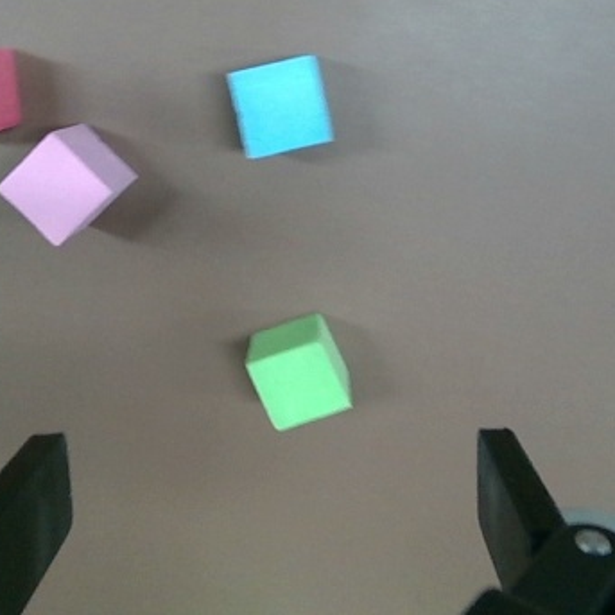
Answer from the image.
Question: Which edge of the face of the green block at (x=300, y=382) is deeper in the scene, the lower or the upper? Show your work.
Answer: Normal (right, down, forward): x=-0.04, y=0.35, z=-0.94
Result: The lower edge.

